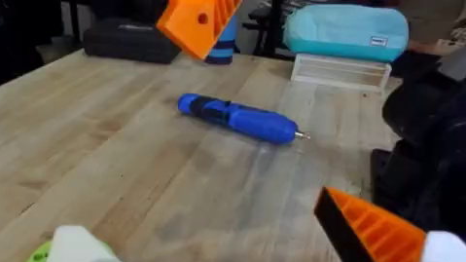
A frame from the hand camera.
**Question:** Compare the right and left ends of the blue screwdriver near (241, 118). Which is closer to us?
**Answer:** the right end

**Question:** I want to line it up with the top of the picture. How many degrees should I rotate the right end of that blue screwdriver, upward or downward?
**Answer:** turn it 16° upward

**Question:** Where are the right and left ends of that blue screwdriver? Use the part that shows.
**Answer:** (308, 138) and (178, 100)

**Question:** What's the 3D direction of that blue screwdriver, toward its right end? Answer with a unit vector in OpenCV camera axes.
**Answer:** (0.89, 0.29, -0.35)

